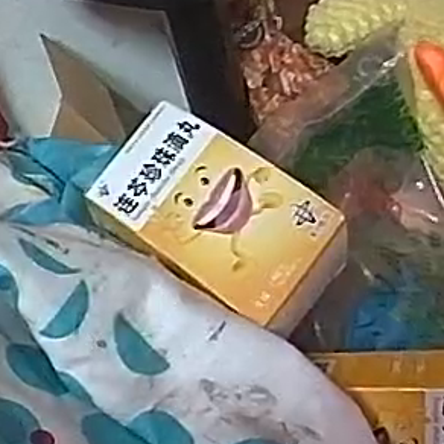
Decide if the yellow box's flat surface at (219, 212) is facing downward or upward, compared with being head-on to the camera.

upward

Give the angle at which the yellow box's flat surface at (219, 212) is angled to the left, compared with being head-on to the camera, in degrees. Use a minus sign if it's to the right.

8

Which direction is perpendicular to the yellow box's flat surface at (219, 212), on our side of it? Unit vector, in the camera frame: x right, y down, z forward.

(-0.11, -0.52, -0.84)

